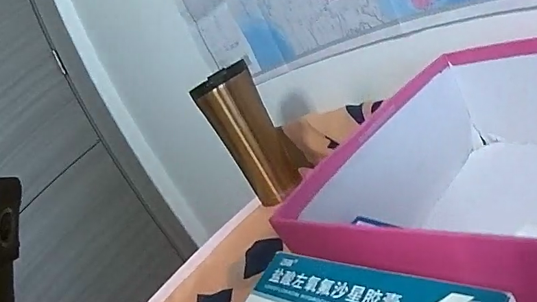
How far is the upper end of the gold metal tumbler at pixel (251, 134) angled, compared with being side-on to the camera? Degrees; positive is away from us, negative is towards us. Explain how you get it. Ends: upper (212, 74); lower (291, 194)
Axis, lower to upper (right, down, forward): (-0.53, -0.77, -0.35)
Result: -18
